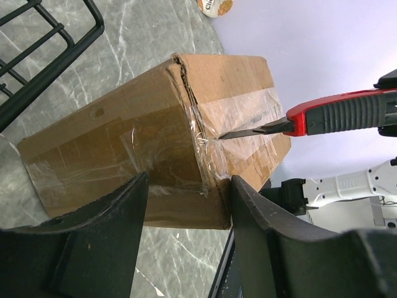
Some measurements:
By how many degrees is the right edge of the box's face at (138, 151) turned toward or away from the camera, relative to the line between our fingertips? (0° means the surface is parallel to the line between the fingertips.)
29 deg toward the camera
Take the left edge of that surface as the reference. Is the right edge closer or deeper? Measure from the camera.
Closer
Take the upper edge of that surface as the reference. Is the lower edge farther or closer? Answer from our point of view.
Farther
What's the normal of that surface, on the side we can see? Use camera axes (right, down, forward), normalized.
(-0.49, 0.29, -0.82)
